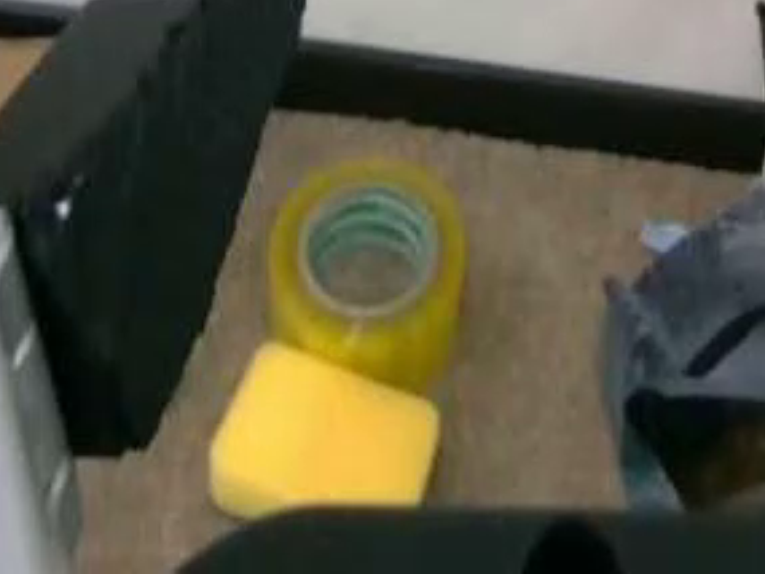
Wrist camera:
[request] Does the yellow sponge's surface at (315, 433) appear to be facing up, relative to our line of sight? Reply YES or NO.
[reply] YES
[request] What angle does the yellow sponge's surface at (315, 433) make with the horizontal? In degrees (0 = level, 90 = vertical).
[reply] 85 degrees
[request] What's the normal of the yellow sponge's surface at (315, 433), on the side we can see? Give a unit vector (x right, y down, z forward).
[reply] [0.03, -0.62, -0.79]
